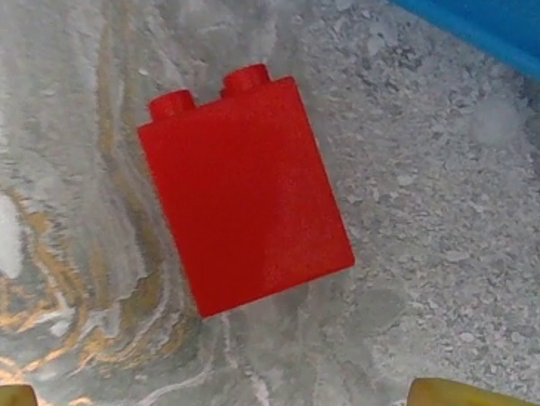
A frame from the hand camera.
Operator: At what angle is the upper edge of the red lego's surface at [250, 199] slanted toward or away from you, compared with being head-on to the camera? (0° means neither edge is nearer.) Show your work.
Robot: Normal (right, down, forward): x=0.10, y=0.05, z=-0.99
Result: toward me by 3°
